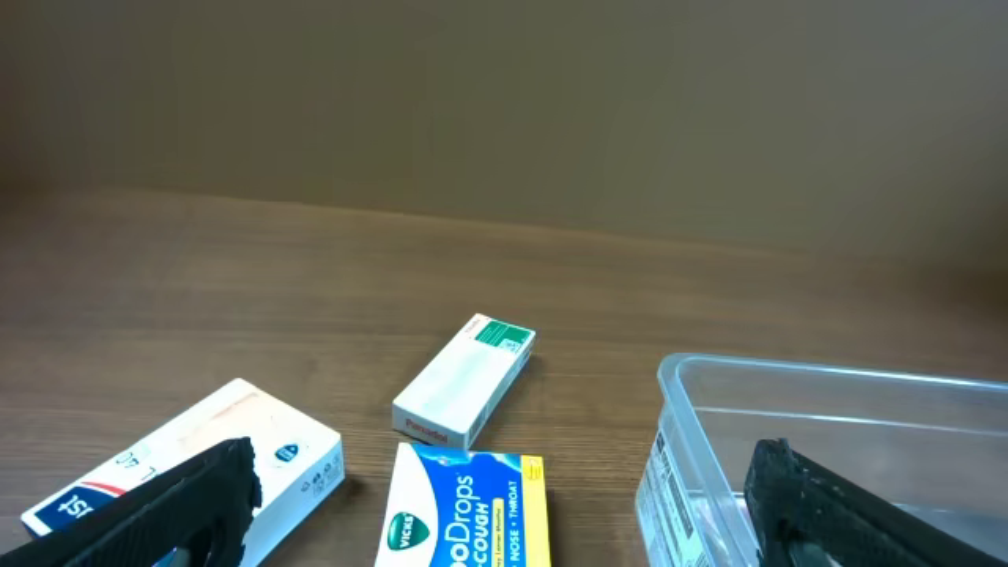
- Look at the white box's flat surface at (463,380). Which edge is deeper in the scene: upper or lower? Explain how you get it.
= Normal (right, down, forward): (0.13, -0.85, -0.51)
Result: Upper
